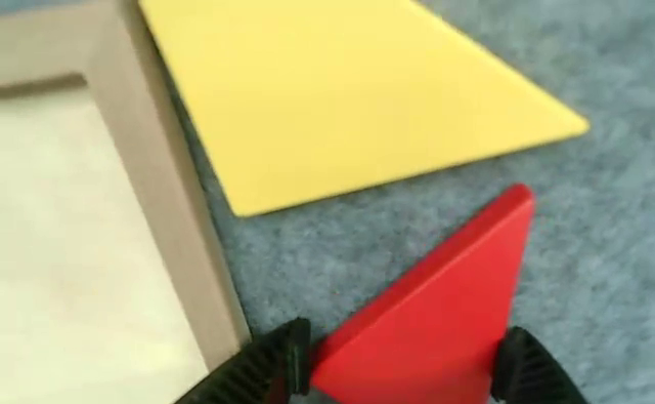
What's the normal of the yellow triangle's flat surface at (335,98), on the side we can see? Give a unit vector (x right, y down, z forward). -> [0.02, 0.42, -0.91]
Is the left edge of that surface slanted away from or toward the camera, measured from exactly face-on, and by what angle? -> Toward by 2°
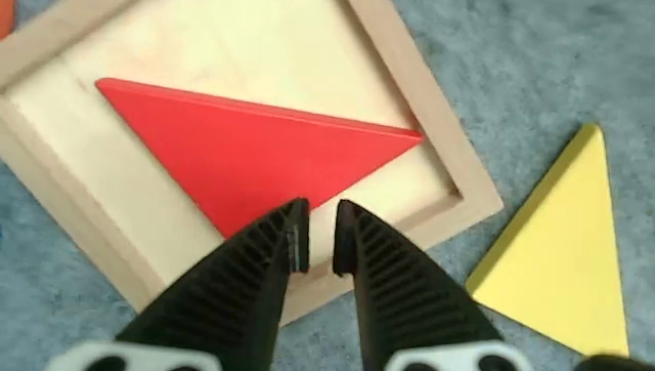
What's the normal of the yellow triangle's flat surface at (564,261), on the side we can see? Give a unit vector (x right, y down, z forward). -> [0.01, 0.41, -0.91]
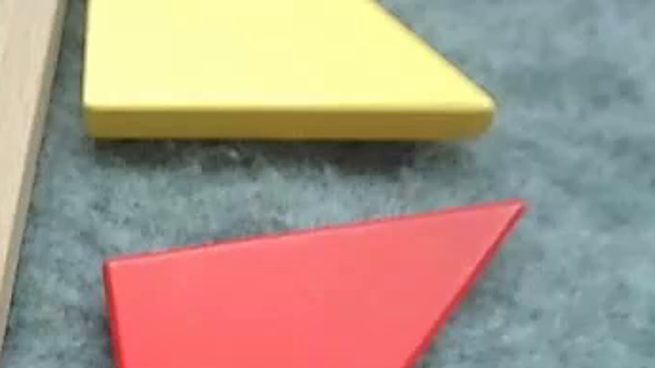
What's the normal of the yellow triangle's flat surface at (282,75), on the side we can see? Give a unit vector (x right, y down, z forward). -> [0.21, -0.49, -0.84]
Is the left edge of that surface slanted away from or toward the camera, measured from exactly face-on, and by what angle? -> Toward by 11°
